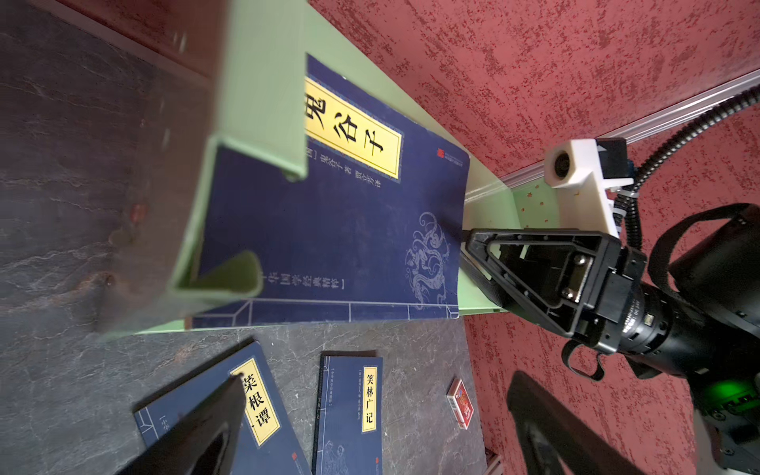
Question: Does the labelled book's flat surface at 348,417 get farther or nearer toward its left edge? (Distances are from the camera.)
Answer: nearer

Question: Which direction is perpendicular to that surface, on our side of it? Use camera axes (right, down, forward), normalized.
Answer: (0.72, -0.26, -0.65)

